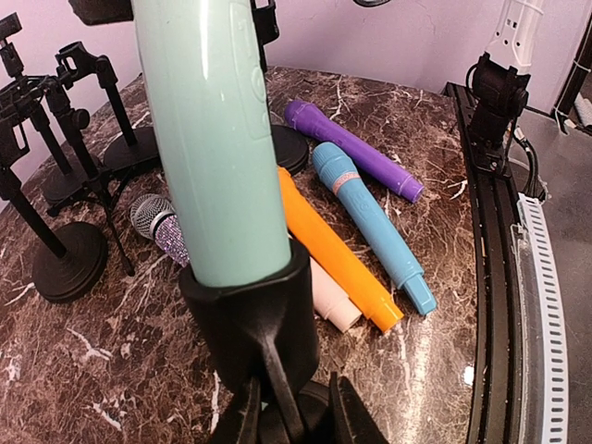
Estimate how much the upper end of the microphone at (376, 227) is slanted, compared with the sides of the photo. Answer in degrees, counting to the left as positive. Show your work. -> Ends: upper (318, 146); lower (430, 311)
Result: 34
